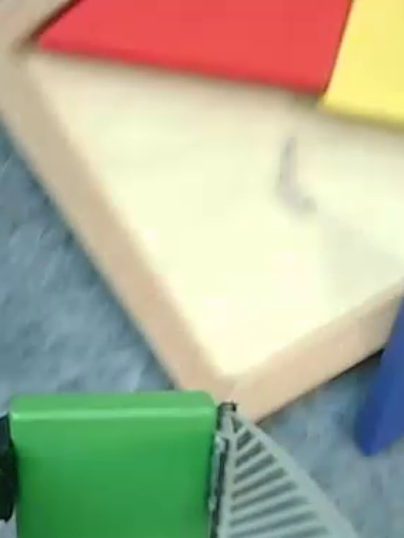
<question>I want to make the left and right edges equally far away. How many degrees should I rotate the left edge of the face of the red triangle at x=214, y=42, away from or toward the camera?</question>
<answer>Turn it away from the camera by 6 degrees</answer>
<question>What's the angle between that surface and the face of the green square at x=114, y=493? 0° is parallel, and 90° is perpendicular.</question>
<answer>7 degrees</answer>
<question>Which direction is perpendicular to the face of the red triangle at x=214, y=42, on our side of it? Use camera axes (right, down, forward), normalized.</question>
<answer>[0.10, 0.15, -0.98]</answer>
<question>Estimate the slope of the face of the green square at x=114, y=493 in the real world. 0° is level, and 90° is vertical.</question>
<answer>6 degrees</answer>
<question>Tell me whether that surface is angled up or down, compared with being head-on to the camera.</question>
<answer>Down</answer>
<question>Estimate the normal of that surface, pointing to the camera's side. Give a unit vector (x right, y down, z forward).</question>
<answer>[0.15, 0.26, -0.95]</answer>
